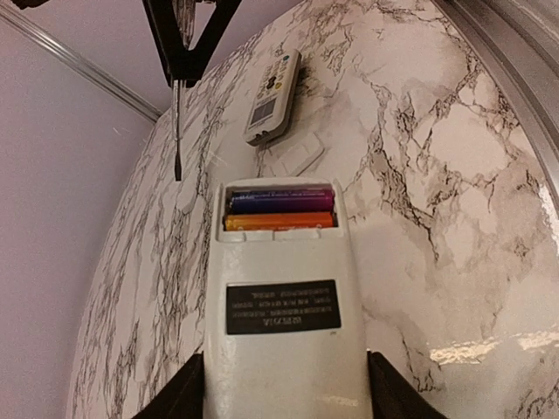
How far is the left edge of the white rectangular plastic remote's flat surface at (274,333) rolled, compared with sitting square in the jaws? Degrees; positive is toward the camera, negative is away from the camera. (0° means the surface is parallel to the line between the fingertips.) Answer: 1
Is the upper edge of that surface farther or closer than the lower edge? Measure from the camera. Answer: farther
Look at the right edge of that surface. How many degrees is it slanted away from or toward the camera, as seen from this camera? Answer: toward by 2 degrees
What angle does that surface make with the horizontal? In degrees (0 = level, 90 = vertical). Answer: 39 degrees
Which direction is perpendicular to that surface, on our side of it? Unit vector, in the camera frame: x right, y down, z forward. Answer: (-0.02, -0.57, -0.82)
